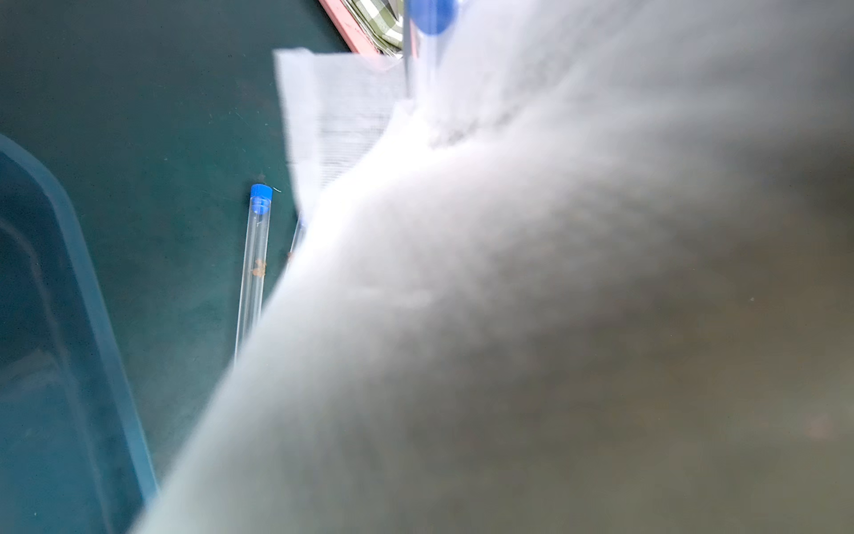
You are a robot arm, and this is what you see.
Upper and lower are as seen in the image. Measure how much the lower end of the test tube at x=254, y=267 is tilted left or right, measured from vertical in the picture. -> left by 6°
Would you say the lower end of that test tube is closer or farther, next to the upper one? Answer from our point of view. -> closer
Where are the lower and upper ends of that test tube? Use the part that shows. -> x=244, y=354 and x=263, y=184
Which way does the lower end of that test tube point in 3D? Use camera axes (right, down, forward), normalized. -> [0.02, 0.98, -0.21]
